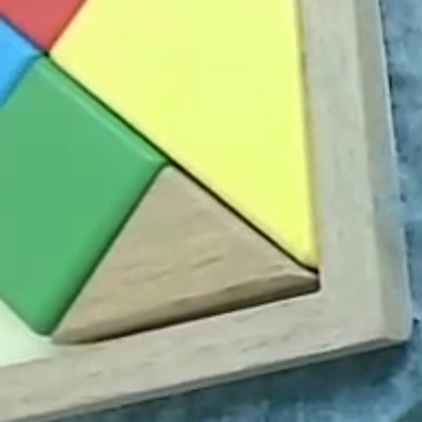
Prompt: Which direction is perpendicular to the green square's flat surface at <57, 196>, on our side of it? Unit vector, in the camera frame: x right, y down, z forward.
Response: [-0.62, -0.15, -0.77]

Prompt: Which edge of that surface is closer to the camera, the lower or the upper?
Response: The lower edge.

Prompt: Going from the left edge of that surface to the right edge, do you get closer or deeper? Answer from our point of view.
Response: Closer.

